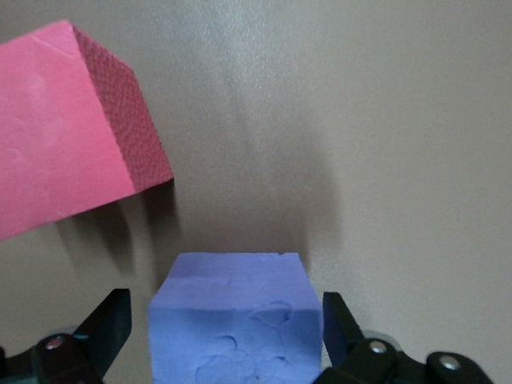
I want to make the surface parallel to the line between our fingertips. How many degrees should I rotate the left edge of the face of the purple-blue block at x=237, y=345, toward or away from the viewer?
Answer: Turn it 1° toward the viewer.
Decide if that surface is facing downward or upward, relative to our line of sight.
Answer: Down.
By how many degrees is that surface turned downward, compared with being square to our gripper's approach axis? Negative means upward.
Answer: 3
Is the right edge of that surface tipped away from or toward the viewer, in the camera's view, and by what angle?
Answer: 3° toward.
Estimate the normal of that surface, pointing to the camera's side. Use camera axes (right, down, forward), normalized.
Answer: x=0.01, y=0.15, z=-0.99
